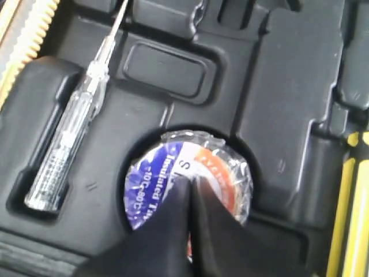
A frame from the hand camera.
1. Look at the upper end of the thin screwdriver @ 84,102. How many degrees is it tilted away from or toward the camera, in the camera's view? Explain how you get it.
Ends: upper 128,0; lower 36,210
Axis, lower to upper (right, down, forward): (0.29, -0.93, 0.24)
Result: 15 degrees away
